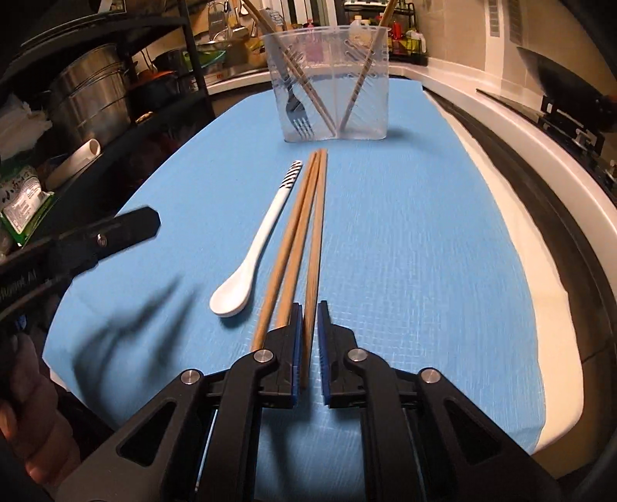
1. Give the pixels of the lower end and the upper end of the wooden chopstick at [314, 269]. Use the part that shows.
[303, 388] and [323, 149]
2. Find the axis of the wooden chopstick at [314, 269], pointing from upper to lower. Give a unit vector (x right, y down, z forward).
x=-0.08, y=0.75, z=-0.66
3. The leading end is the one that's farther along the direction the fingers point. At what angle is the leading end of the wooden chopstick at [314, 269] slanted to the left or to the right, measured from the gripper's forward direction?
6 degrees to the right.
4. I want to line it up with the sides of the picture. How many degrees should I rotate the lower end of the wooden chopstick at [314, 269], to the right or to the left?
Turn it 5 degrees to the right.
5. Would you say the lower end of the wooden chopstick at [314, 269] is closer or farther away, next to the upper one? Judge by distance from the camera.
Closer.
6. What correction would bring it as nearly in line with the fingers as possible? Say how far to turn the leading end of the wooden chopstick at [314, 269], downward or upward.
Turn it 34 degrees downward.
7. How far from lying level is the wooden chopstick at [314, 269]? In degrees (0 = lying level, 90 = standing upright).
1 degree.
